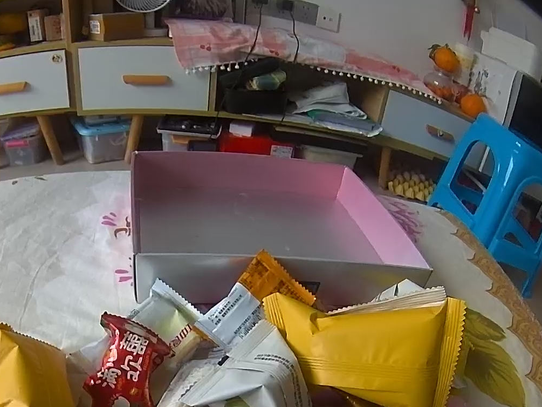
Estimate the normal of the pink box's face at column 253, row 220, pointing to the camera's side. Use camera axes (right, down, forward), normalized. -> x=0.20, y=-0.86, z=-0.48
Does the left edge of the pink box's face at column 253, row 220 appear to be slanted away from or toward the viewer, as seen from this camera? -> toward the viewer
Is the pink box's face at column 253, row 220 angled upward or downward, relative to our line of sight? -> upward
